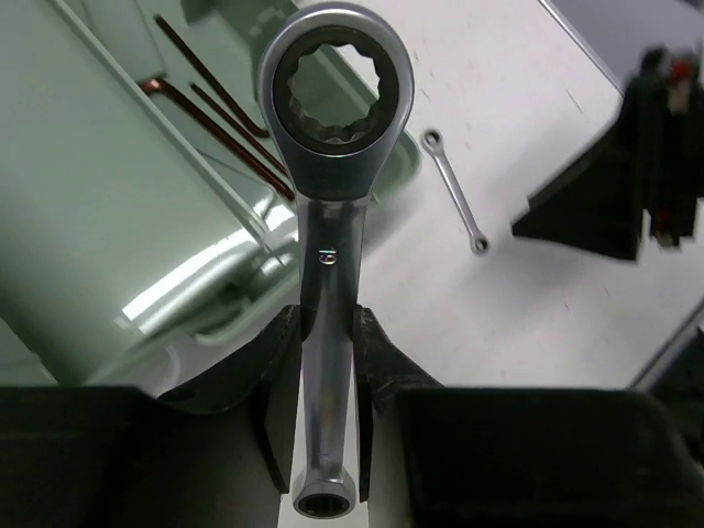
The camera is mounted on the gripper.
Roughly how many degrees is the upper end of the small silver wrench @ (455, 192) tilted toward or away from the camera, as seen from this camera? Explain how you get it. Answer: Ends: upper (427, 130); lower (483, 253)
Axis, lower to upper (right, down, forward): [-0.40, -0.91, 0.05]
Result: Away by 6 degrees.
